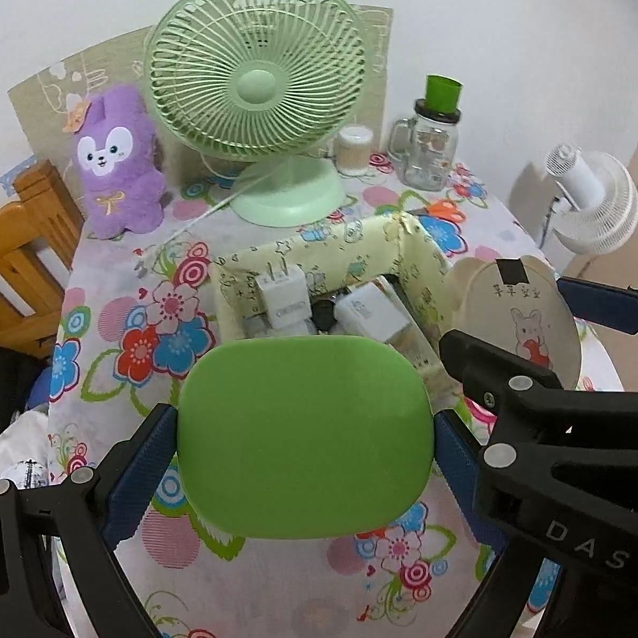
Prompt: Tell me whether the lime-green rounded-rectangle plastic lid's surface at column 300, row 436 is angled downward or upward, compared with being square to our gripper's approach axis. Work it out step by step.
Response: Normal (right, down, forward): x=0.03, y=-0.35, z=-0.94
Fingers: x=-0.06, y=-0.27, z=0.96
Result: upward

